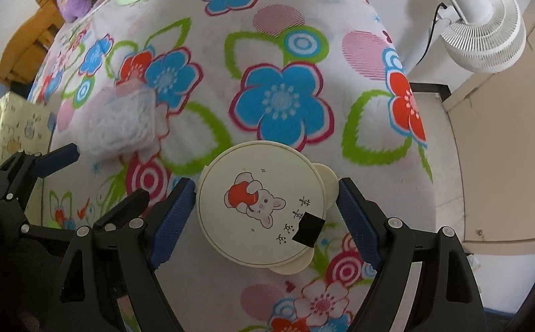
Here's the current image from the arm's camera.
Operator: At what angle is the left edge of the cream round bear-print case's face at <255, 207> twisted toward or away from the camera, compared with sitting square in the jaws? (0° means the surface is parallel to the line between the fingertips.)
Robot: away by 2 degrees
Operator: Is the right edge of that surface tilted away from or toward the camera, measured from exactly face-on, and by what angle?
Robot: toward by 5 degrees
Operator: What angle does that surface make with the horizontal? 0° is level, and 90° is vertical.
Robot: 3 degrees
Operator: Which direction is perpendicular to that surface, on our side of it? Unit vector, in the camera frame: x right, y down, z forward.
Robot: x=-0.03, y=-0.13, z=-0.99
